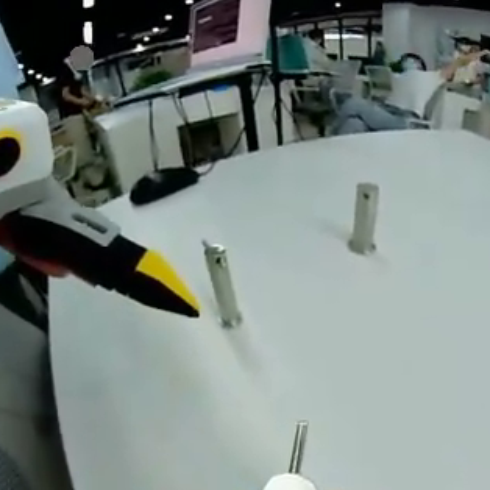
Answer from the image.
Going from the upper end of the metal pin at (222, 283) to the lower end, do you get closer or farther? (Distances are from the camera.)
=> farther
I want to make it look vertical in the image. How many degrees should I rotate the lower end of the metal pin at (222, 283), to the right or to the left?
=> turn it to the left by 14 deg
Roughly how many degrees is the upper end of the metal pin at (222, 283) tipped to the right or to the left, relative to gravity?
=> to the left by 1 deg
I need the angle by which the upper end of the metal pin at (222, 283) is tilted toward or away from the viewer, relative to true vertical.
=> 0 deg
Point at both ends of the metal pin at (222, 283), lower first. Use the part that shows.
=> (233, 327) and (211, 239)
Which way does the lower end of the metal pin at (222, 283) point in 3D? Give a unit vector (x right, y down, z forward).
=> (0.15, 0.85, 0.51)
